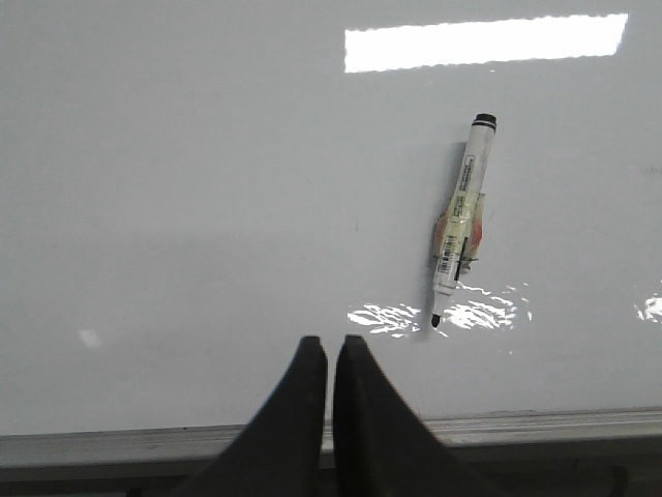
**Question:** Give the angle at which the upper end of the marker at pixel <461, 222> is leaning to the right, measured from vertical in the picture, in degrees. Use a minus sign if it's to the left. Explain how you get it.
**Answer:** Ends: upper <488, 114>; lower <435, 327>
Result: 14

